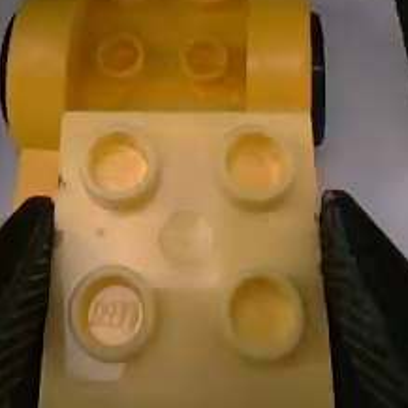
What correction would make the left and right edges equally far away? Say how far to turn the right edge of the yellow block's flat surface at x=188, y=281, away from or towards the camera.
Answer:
0°.
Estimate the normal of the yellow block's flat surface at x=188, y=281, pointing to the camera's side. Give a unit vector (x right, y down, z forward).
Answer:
(0.01, -0.18, -0.98)
